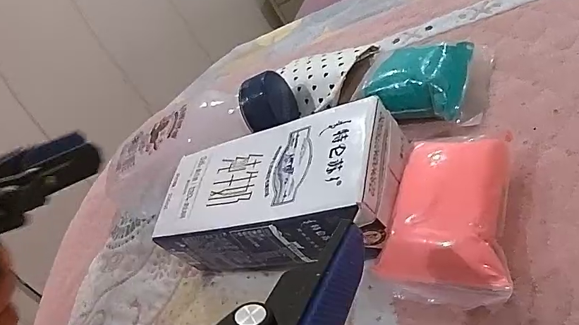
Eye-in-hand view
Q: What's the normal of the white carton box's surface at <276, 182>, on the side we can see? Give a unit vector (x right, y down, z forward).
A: [-0.60, -0.52, -0.61]
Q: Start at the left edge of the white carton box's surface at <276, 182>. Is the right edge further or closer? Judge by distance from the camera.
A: closer
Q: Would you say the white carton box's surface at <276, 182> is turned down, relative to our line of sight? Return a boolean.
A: false
